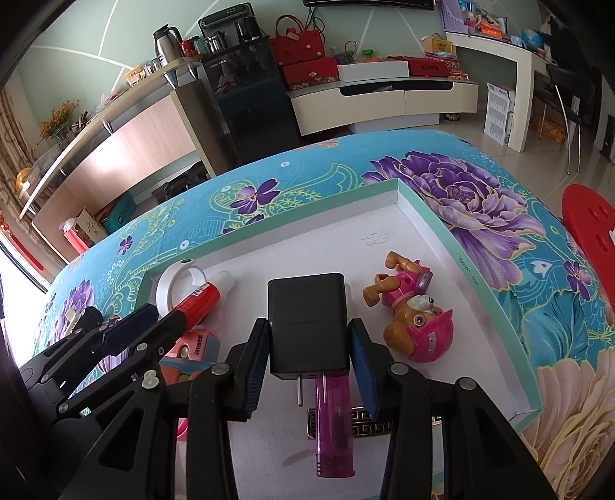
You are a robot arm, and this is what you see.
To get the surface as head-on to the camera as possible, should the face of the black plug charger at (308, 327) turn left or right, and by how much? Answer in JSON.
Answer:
{"turn": "right", "degrees": 9}
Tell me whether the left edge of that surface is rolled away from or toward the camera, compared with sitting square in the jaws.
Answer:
away
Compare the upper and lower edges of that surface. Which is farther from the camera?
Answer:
upper
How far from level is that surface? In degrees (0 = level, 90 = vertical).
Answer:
14 degrees
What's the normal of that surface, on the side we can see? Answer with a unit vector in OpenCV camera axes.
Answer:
(-0.15, -0.45, -0.88)
